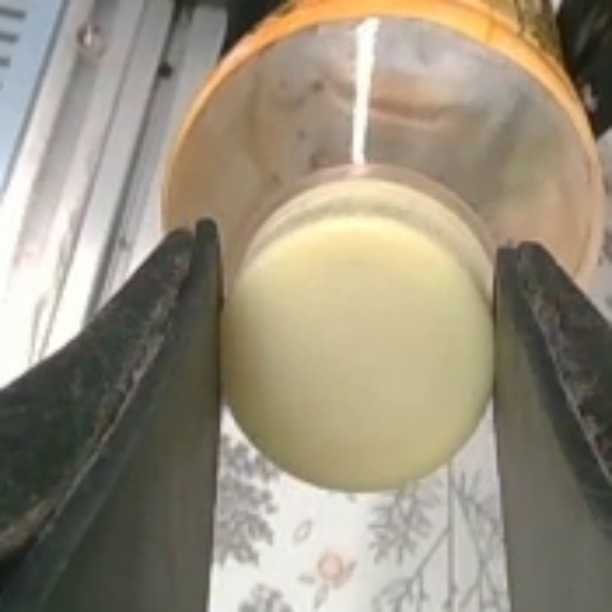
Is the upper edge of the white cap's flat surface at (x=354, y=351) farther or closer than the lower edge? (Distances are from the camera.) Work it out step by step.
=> Normal (right, down, forward): [-0.06, 0.35, -0.94]
Result: Closer
